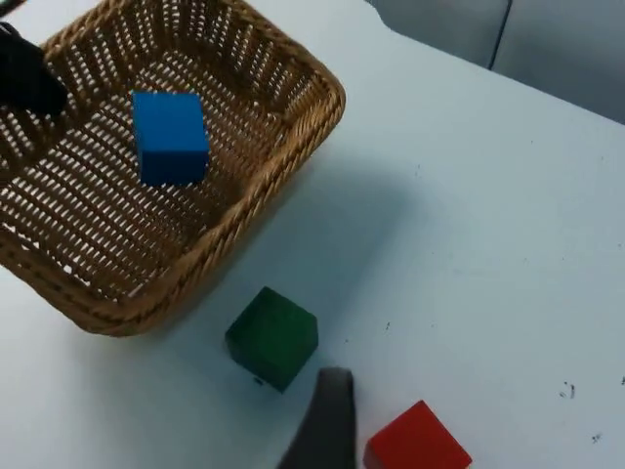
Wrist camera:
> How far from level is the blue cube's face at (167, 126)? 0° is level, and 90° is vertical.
15°
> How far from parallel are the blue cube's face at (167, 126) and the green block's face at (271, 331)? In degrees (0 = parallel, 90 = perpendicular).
17°
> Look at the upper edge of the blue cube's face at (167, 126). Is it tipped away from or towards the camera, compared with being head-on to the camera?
Away from the camera
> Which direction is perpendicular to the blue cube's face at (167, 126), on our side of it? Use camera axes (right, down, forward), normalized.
x=0.24, y=-0.50, z=-0.83
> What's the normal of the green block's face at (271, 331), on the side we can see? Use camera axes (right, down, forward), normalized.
x=-0.04, y=-0.53, z=-0.85
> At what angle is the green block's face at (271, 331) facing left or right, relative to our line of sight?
Left by 6°
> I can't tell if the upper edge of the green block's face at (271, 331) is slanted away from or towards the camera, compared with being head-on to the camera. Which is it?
Away from the camera
